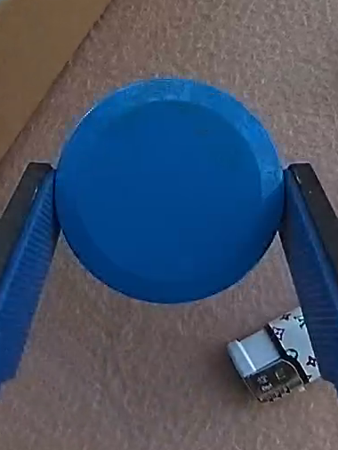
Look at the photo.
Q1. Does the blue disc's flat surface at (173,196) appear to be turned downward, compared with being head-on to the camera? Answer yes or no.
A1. Yes

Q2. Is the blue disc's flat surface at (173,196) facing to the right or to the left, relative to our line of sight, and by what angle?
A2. 0 degrees

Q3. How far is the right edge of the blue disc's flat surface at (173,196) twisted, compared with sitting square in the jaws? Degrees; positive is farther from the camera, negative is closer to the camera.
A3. -1

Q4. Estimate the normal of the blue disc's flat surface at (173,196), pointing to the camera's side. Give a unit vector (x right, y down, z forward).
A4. [-0.02, 0.22, -0.98]

